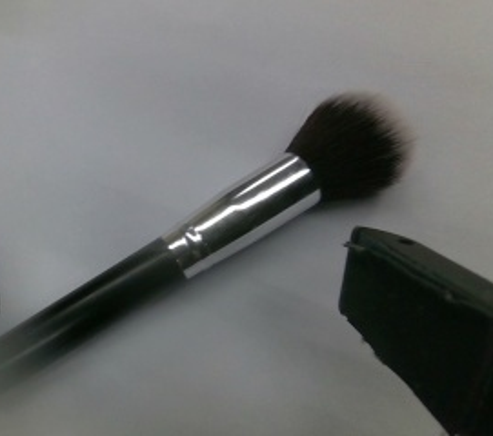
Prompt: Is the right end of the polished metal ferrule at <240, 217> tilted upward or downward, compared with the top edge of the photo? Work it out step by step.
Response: Ends: right <311, 172>; left <174, 258>
Result: upward

